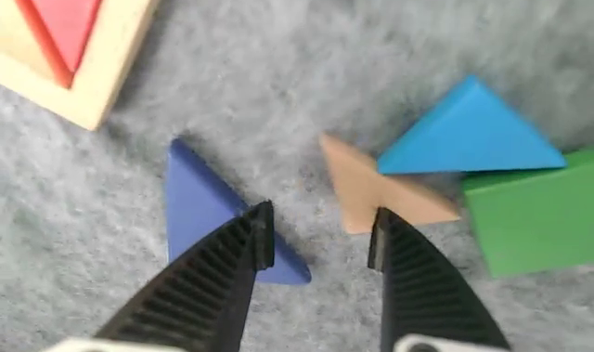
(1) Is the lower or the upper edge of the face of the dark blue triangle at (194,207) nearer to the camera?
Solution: The upper edge
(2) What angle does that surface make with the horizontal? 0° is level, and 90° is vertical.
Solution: 0 deg
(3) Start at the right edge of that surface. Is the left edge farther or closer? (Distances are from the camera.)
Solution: Farther
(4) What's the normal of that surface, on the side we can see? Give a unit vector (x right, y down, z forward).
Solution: x=-0.09, y=0.57, z=-0.81
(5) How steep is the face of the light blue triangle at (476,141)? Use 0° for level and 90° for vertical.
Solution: 3 deg
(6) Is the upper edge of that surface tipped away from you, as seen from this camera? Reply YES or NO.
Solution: NO
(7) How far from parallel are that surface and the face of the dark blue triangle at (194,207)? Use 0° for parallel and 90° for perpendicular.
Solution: 3 deg
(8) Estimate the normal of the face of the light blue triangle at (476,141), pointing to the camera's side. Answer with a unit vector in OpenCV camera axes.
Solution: x=-0.12, y=0.61, z=-0.78
